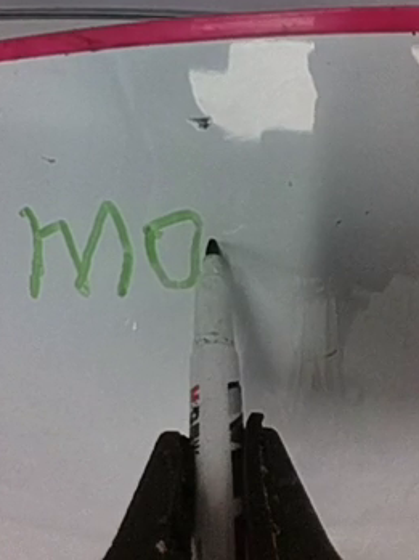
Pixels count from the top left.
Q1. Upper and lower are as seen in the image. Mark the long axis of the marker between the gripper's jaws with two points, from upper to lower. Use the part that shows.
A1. <212, 239> and <221, 559>

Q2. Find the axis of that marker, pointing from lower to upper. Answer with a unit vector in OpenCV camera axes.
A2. [-0.01, -0.54, 0.84]

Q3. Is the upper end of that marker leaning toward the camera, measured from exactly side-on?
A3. No.

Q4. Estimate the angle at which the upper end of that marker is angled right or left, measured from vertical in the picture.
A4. Left by 2°.

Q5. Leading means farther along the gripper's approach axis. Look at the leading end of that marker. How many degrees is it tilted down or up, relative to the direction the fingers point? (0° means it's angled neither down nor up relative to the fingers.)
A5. Down by 4°.

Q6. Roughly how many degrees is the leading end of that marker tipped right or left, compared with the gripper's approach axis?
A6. Left by 1°.

